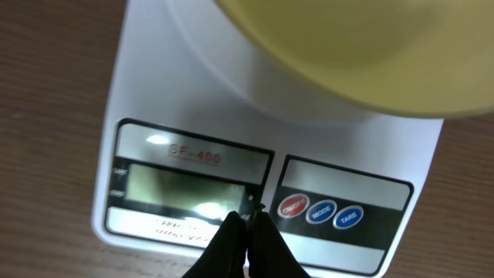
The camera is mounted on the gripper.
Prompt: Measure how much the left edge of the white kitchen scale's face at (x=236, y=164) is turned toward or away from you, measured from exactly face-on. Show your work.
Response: Normal (right, down, forward): x=0.07, y=0.22, z=-0.97
Result: toward by 2 degrees

